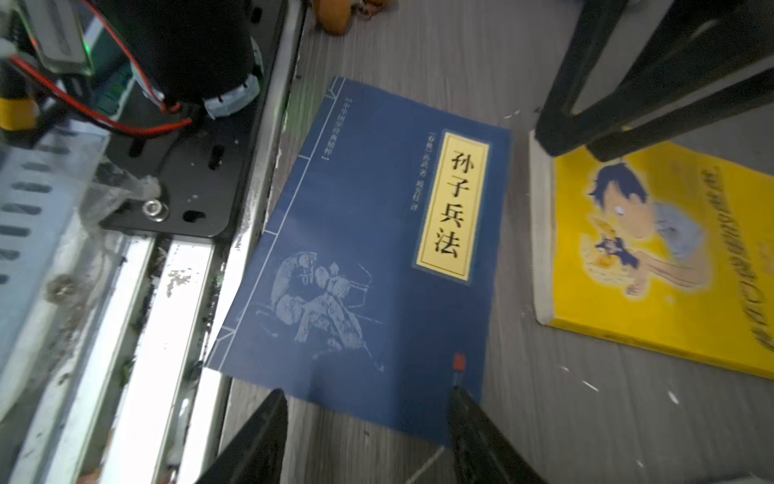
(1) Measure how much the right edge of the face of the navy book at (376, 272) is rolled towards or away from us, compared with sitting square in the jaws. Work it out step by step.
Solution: Normal (right, down, forward): [0.18, -0.34, -0.92]
Line between the fingertips: [1.00, 0.00, 0.07]
Result: Away by 6 degrees.
